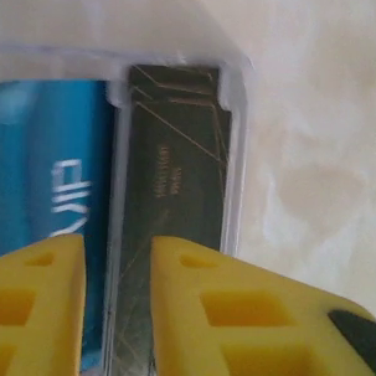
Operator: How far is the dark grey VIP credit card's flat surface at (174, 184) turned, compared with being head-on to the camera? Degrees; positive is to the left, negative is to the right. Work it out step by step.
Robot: Normal (right, down, forward): [0.68, 0.26, -0.69]
Result: -43
